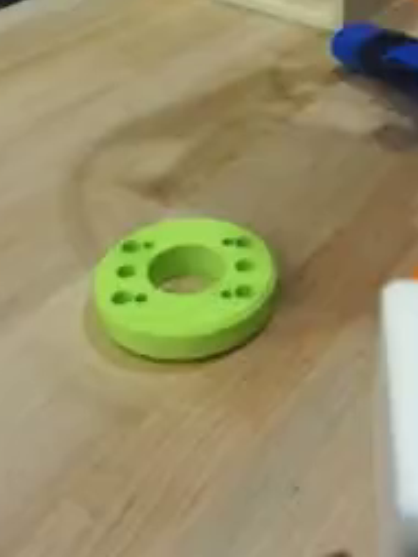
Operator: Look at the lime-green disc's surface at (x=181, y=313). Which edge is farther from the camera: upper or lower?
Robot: upper
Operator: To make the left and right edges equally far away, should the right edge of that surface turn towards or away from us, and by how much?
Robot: turn it away from us by 7°
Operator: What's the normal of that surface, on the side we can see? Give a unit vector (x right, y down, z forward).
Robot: (-0.06, -0.74, -0.67)
